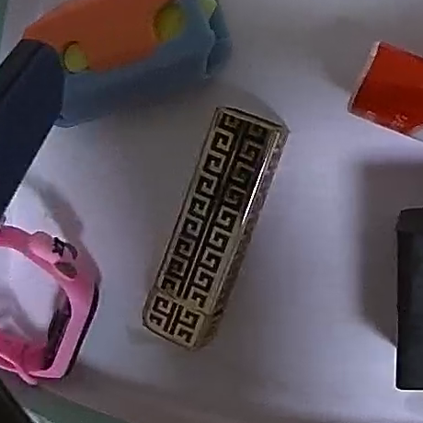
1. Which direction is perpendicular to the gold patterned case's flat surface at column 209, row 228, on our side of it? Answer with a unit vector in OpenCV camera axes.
[-0.36, 0.14, -0.92]
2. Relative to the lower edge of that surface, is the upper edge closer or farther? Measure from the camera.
closer
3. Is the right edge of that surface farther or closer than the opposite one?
closer
